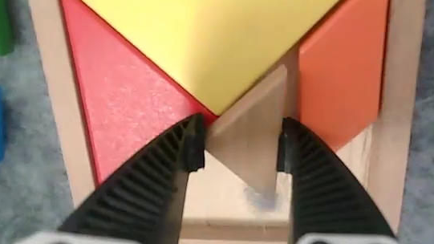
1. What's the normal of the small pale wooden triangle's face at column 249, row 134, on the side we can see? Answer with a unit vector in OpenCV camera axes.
[-0.09, 0.40, -0.91]
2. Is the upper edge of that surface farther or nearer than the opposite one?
nearer
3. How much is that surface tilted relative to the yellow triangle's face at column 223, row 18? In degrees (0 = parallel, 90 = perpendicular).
8 degrees
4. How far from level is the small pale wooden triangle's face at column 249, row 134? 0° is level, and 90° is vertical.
6 degrees
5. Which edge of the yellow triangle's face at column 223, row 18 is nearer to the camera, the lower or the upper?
upper
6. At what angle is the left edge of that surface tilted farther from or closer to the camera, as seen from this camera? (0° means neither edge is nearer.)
farther by 8 degrees
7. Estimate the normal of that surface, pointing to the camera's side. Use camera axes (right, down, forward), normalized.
[-0.15, 0.50, -0.85]
